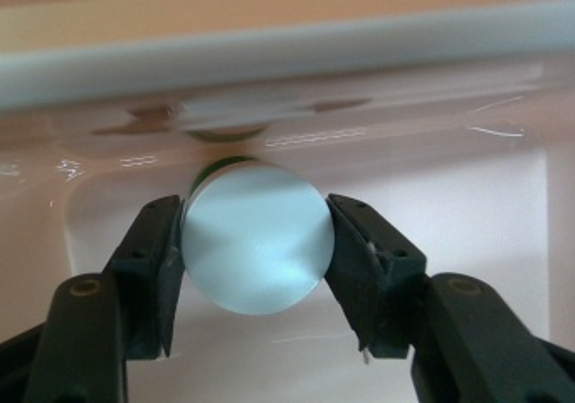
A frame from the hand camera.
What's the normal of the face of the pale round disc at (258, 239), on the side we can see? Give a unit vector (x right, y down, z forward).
[0.23, 0.14, -0.96]
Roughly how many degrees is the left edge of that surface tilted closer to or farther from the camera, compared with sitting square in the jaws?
closer by 3°
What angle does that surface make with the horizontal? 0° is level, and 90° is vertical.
2°
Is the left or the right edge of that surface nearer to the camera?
left
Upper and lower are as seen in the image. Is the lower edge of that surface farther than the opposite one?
yes
